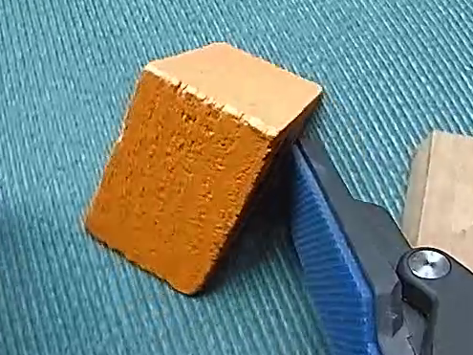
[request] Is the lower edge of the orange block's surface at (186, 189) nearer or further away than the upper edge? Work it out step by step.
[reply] Normal (right, down, forward): (-0.34, 0.34, -0.88)
Result: further away
